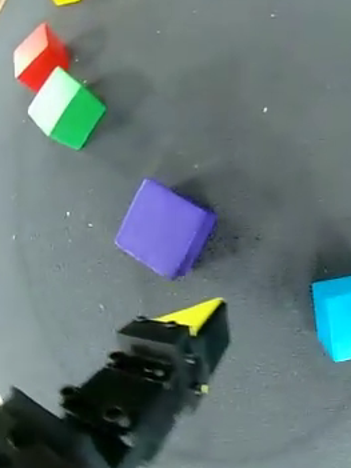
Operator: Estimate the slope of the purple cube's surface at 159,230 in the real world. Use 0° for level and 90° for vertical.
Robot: 2 deg
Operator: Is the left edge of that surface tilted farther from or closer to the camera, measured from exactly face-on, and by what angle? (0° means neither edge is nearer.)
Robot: Farther by 20 deg
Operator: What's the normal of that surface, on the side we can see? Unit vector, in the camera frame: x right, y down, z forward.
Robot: (-0.28, 0.03, -0.96)
